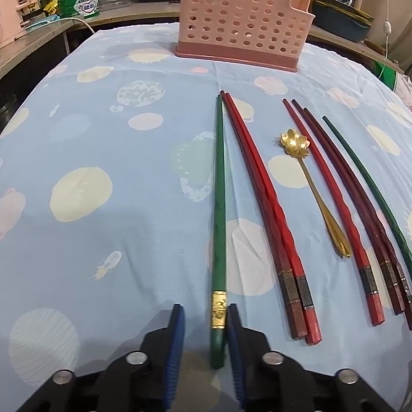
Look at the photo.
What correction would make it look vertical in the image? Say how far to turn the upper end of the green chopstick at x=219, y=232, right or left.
Turn it left by 1°
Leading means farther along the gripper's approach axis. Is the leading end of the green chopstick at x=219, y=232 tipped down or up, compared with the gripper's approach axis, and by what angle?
Up by 47°
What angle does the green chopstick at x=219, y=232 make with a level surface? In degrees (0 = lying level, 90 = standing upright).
1°
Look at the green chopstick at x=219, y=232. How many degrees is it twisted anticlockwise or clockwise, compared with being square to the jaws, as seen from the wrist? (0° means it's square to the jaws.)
Clockwise by 3°
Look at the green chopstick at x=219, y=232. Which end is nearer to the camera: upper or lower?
The lower end
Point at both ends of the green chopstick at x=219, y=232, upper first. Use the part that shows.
x=219, y=96 and x=216, y=369
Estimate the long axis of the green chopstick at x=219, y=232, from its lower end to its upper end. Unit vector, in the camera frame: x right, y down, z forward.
[0.04, -0.80, 0.60]
